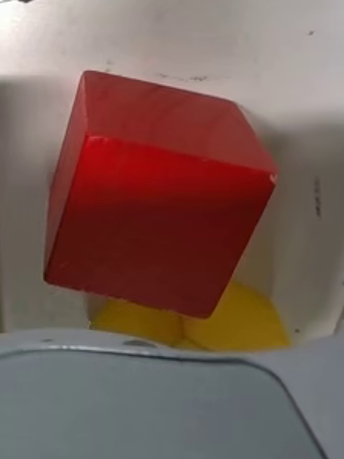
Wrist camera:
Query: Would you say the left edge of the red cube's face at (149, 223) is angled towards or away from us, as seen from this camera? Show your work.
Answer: Normal (right, down, forward): [0.22, 0.46, -0.86]
Result: Towards.
